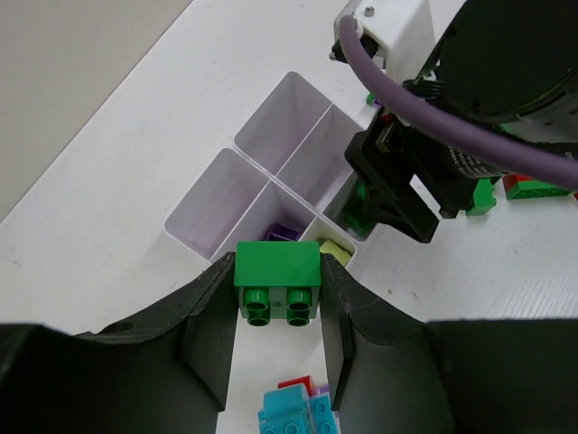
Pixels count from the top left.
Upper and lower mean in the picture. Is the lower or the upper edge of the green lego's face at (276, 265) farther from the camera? Upper.
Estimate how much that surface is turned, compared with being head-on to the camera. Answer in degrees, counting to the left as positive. 2
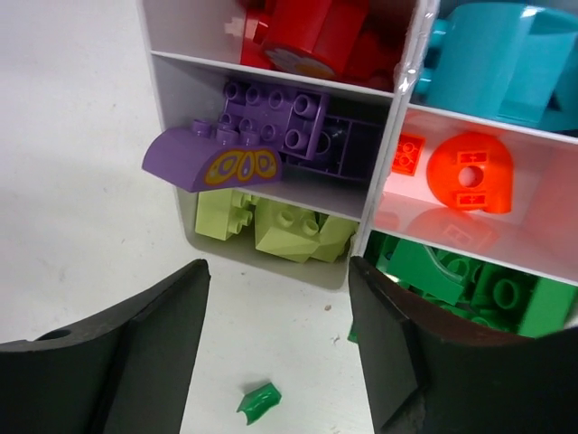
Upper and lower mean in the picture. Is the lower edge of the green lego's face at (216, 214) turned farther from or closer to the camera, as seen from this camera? Farther.
